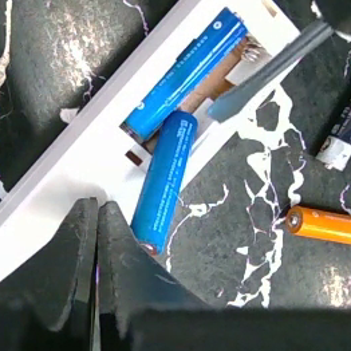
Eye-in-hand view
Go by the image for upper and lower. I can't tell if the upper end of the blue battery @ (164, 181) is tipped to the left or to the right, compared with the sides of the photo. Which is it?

to the right

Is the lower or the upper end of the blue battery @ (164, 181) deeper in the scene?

the upper end

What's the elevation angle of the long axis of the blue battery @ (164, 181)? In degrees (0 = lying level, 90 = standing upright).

29°

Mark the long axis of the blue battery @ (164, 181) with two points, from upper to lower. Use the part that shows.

(184, 112) and (143, 250)

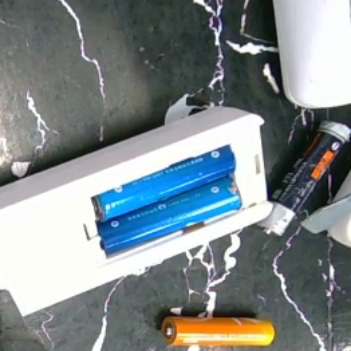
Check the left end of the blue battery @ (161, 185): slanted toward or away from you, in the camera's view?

toward me

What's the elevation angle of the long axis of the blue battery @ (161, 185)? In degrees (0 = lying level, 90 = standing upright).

4°

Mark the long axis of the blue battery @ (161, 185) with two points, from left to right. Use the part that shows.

(93, 211) and (234, 157)

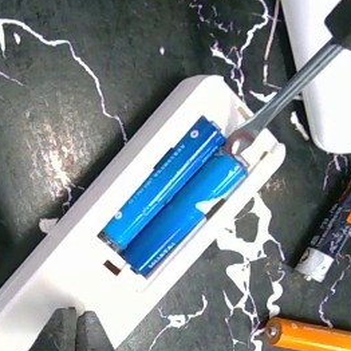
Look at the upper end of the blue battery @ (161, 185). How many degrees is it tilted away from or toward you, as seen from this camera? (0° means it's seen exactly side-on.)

away from me by 4°

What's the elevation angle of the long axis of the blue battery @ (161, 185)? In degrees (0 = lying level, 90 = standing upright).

4°

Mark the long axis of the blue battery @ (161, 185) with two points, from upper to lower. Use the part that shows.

(215, 124) and (110, 242)

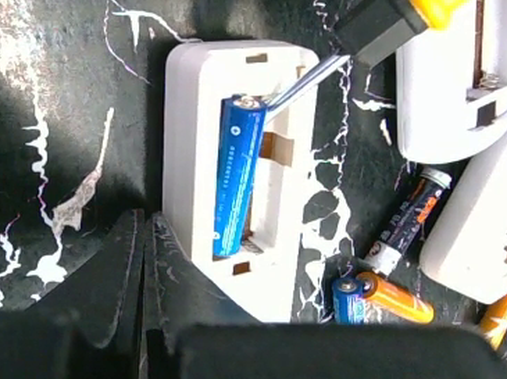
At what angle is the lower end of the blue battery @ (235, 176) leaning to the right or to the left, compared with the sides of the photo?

to the left by 7°

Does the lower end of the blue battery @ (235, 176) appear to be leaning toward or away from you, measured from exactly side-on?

away from me

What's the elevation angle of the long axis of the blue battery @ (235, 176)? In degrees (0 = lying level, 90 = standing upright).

5°

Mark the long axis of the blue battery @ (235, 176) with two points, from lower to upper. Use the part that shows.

(226, 257) and (244, 96)

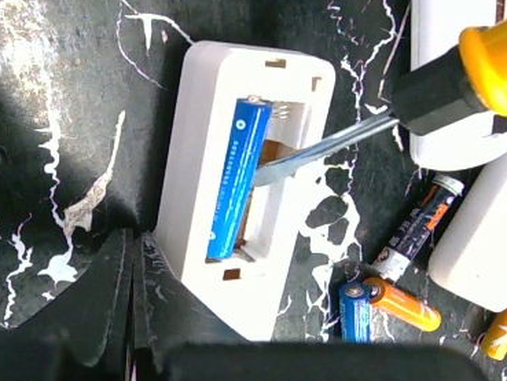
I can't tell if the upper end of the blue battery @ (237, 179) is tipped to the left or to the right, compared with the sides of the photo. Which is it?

to the right

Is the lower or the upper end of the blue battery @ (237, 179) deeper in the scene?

the lower end

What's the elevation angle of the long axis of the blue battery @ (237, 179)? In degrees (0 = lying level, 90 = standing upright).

2°

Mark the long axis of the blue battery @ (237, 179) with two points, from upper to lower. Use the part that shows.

(256, 97) and (217, 261)

